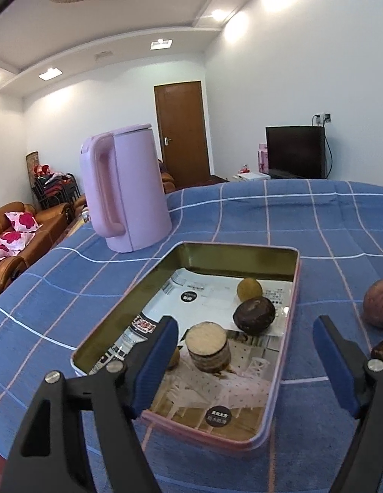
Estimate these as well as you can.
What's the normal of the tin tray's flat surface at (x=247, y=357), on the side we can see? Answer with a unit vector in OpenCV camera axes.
x=-0.18, y=-0.88, z=-0.44

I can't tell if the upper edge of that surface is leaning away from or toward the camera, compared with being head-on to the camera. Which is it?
Away

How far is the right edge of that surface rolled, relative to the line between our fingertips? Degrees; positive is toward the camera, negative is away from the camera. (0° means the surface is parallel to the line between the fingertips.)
5

